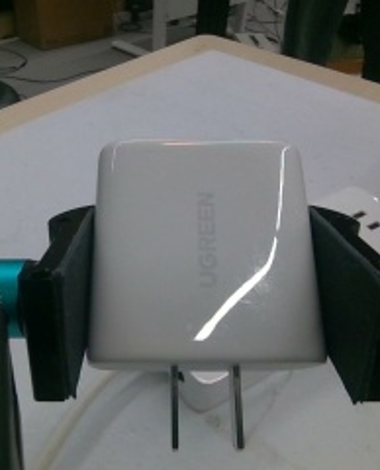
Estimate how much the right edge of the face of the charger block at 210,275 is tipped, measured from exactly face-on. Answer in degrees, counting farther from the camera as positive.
7
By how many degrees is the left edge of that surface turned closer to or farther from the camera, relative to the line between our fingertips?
0 degrees.
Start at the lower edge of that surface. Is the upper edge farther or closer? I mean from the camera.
Farther.
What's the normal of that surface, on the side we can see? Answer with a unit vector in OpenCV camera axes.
x=0.07, y=-0.35, z=-0.94
